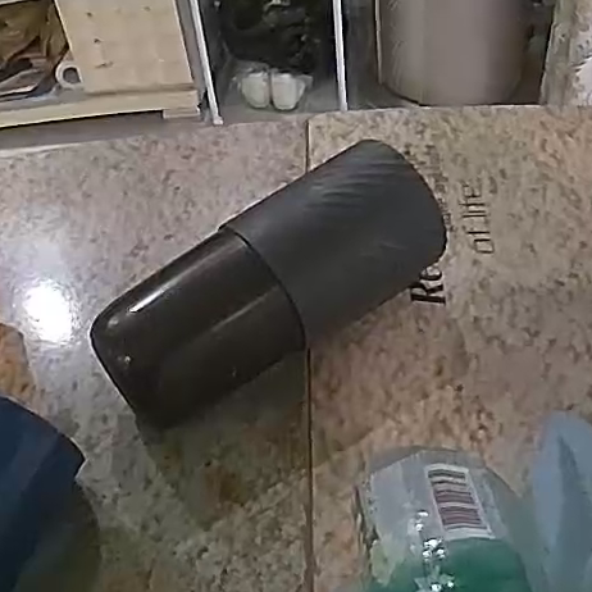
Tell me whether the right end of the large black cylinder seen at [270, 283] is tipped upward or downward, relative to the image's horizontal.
up
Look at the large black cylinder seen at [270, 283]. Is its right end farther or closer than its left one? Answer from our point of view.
farther
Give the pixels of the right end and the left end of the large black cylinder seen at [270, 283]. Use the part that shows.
[429, 188] and [113, 382]
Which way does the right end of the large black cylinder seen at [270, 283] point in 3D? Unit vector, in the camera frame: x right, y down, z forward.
x=0.82, y=-0.51, z=0.26
